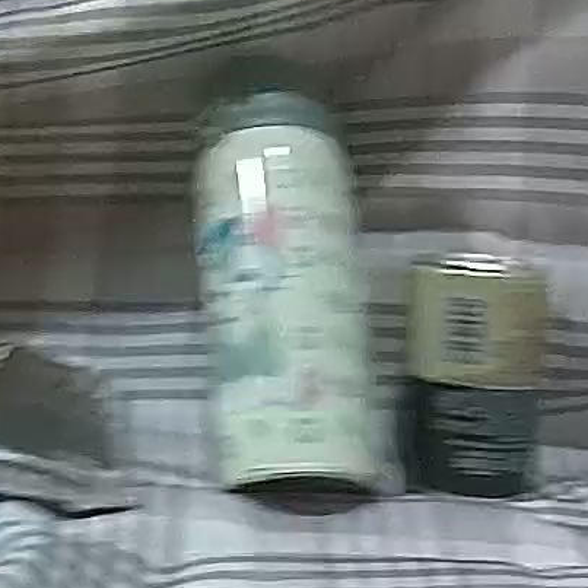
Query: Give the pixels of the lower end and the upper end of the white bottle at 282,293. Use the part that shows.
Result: 299,502 and 256,87
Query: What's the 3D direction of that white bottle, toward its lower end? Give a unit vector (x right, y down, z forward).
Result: [0.08, 0.90, -0.42]
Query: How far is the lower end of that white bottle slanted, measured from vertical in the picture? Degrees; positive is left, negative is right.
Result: -6
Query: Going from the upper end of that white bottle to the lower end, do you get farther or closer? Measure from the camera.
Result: Closer
